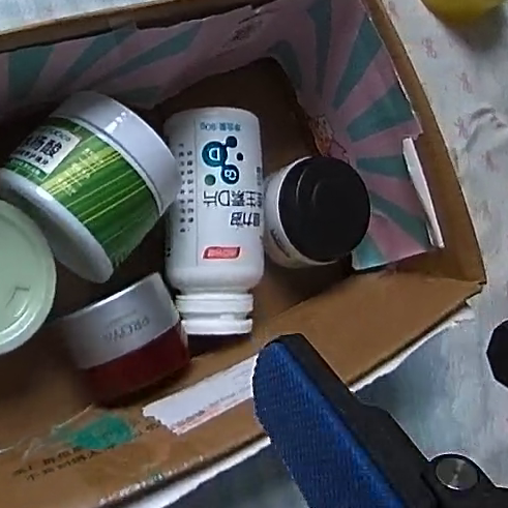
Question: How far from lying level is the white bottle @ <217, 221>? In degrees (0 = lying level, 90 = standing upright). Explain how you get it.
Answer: Ends: upper <217, 106>; lower <212, 335>
Axis, lower to upper (right, down, forward): [0.02, -1.00, -0.02]
Up: [0.48, -0.09, -0.87]
Result: 7°

